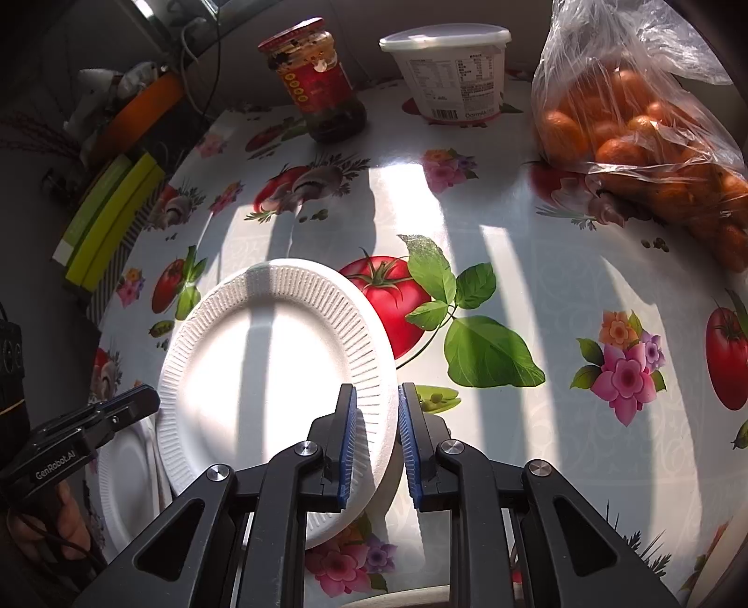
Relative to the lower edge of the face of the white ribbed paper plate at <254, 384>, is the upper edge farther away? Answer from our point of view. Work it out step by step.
Normal (right, down, forward): (-0.28, -0.43, -0.86)
Result: yes
